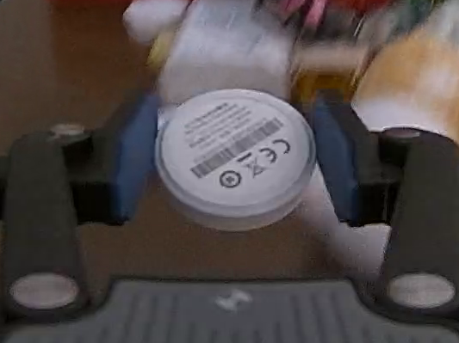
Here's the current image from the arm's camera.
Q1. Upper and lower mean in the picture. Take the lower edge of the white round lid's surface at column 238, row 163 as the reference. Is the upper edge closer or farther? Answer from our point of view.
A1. farther

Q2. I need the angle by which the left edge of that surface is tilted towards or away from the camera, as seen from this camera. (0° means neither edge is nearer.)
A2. away from the camera by 4°

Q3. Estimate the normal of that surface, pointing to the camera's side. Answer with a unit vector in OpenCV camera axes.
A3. x=-0.08, y=-0.45, z=-0.89

